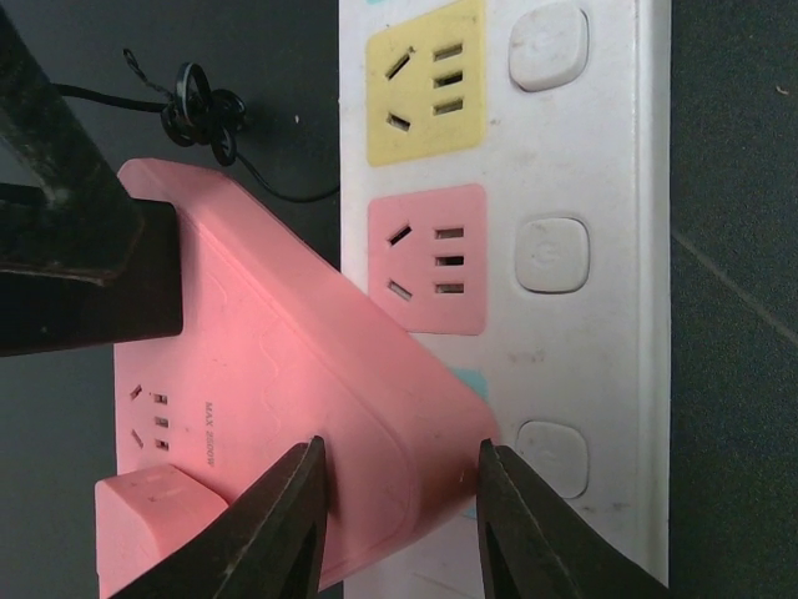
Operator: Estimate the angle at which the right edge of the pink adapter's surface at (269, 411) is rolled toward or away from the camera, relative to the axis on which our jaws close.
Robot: 35 degrees toward the camera
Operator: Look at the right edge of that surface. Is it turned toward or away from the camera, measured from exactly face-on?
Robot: toward the camera
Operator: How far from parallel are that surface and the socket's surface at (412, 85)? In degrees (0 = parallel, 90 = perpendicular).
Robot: 1 degree
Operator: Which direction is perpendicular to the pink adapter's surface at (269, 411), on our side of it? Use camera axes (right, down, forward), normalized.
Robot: x=-0.59, y=0.00, z=-0.81
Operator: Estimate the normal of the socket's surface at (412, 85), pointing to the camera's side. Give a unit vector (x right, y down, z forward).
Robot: x=-0.58, y=0.01, z=-0.82
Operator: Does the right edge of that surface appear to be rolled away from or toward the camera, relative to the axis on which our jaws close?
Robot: toward the camera
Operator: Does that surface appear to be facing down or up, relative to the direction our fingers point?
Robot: up
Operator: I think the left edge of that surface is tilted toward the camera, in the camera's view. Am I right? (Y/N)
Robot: N
